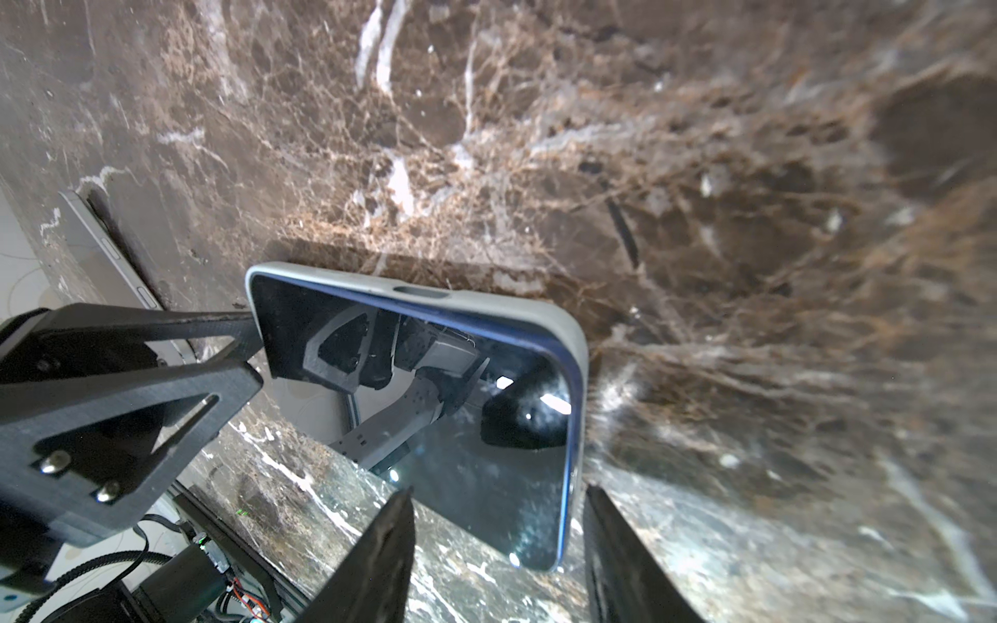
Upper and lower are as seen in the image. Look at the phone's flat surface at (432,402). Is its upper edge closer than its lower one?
yes

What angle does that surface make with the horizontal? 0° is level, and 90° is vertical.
1 degree

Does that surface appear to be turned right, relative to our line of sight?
no

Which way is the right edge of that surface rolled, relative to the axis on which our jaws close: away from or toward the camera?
toward

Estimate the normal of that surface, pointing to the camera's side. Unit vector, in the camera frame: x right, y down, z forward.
[-0.49, 0.36, -0.79]

